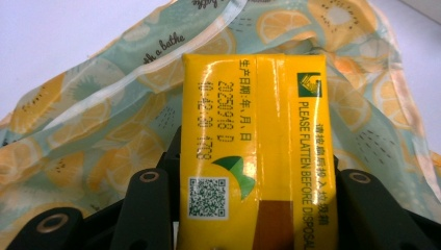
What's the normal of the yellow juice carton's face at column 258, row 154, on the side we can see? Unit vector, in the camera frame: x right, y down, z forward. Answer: [0.01, -0.15, -0.99]
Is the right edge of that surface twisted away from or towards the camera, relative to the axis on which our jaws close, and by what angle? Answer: 1° away from the camera
